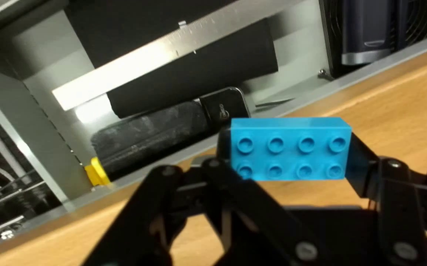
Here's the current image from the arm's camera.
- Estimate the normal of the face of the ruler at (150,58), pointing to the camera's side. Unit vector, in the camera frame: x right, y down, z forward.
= [-0.08, 0.34, -0.94]
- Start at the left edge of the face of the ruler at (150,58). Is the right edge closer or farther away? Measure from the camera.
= Closer.
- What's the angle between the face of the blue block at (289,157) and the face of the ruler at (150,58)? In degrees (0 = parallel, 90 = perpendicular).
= 6 deg.
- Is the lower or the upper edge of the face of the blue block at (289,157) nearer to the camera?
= Upper.
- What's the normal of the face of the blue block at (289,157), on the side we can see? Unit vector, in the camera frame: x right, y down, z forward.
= [-0.07, 0.24, -0.97]
